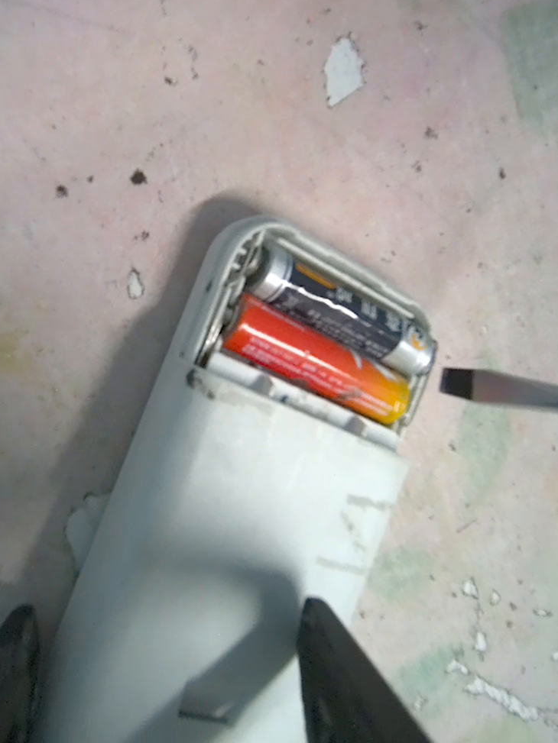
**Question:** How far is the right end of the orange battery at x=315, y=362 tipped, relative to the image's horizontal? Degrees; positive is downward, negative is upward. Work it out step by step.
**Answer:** Ends: right x=407, y=409; left x=232, y=319
Result: 27

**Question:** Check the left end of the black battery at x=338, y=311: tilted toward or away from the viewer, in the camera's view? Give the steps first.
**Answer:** Ends: left x=253, y=266; right x=432, y=362
Axis, right to left (right, down, forward): x=-0.79, y=-0.35, z=-0.50
Result: toward

